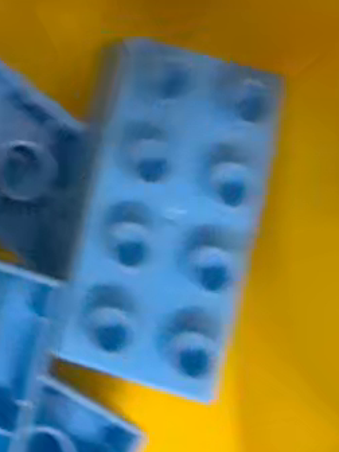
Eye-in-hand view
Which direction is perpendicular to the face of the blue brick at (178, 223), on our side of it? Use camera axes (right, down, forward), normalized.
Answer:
x=0.31, y=0.03, z=-0.95
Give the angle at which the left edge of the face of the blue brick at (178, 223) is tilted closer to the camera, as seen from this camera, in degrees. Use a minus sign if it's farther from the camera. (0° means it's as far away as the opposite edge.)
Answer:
18
